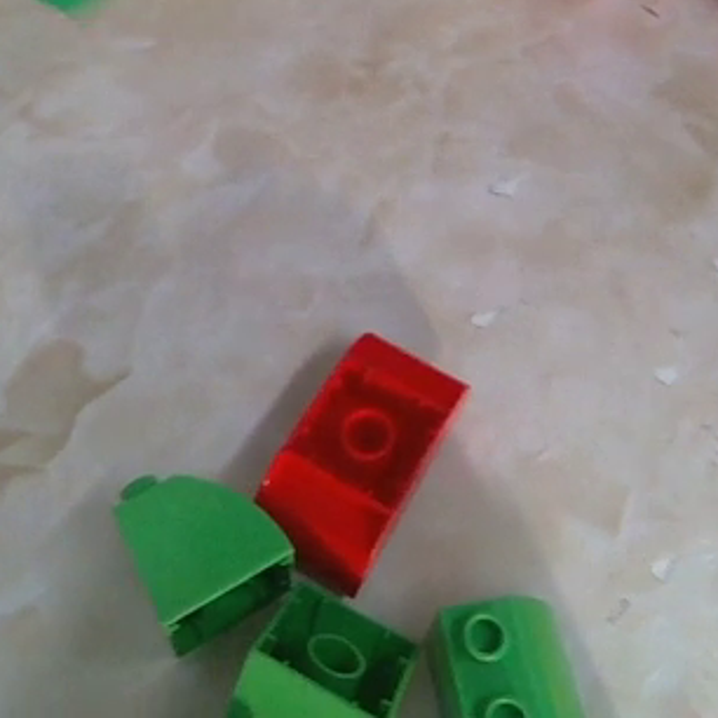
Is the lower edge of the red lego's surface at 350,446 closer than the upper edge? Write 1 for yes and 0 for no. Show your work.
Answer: Normal (right, down, forward): x=0.08, y=-0.51, z=-0.86
Result: 1
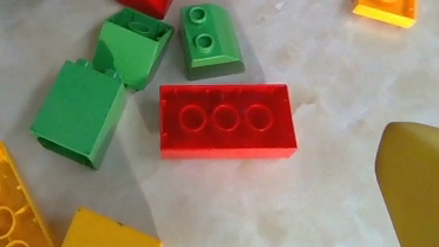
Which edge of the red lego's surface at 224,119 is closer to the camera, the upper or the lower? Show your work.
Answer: Normal (right, down, forward): x=0.09, y=-0.28, z=-0.95
Result: lower
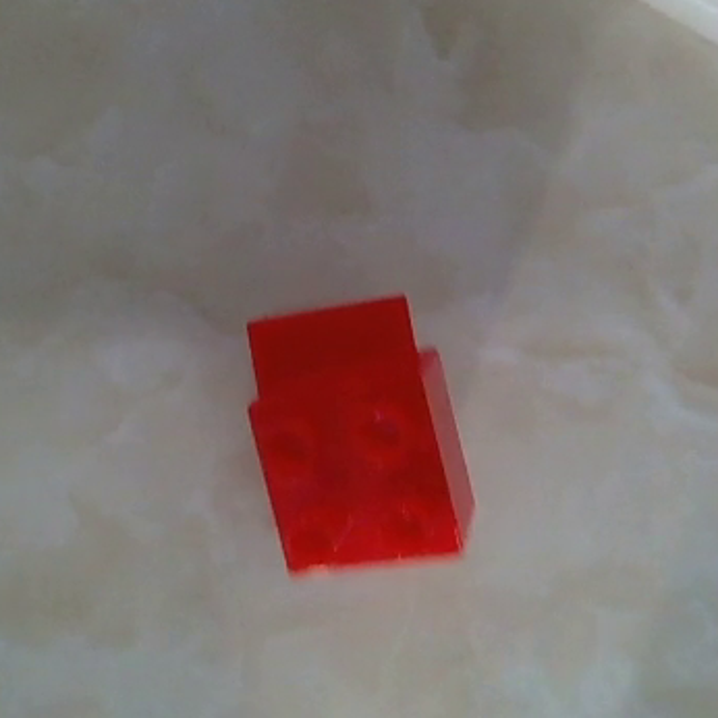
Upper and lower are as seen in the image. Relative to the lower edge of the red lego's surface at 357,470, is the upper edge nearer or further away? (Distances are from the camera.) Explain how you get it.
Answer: Normal (right, down, forward): x=-0.18, y=0.15, z=-0.97
Result: nearer
